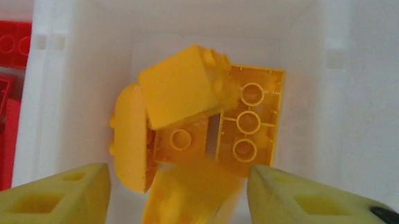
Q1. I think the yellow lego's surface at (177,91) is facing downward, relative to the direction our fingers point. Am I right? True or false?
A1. False

